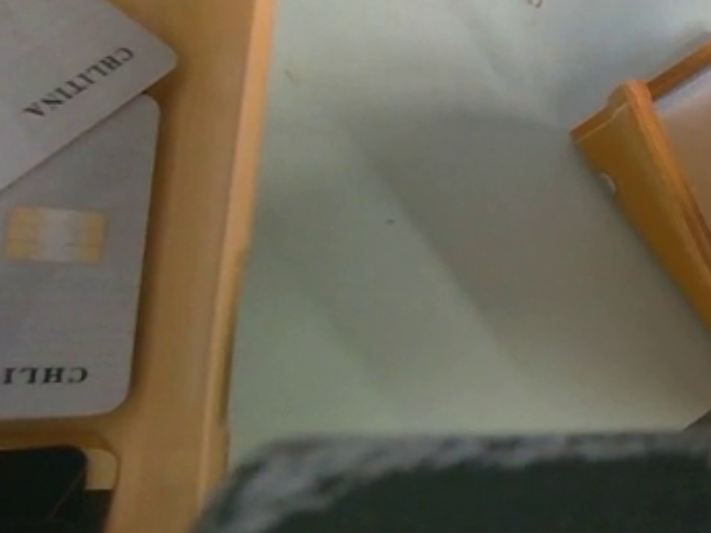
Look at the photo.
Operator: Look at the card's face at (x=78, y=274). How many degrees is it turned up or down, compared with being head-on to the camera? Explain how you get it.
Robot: Normal (right, down, forward): (0.31, -0.30, -0.90)
Result: 17° up
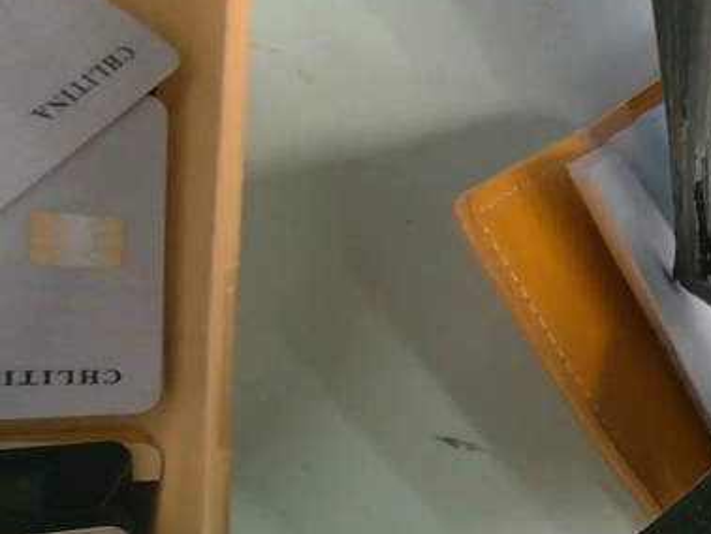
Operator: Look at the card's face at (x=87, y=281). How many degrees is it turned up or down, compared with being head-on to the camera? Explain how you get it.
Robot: Normal (right, down, forward): (0.22, -0.26, -0.94)
Result: 14° up
